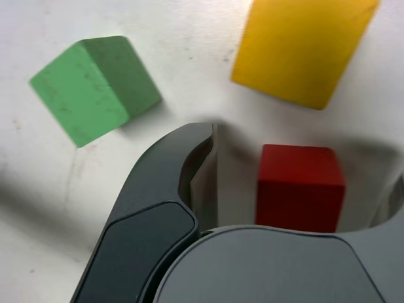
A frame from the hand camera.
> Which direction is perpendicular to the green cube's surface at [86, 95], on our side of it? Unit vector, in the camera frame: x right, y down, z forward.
x=-0.26, y=0.42, z=-0.87
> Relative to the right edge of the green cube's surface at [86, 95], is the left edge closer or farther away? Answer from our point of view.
farther away
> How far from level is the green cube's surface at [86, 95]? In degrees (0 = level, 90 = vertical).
2°
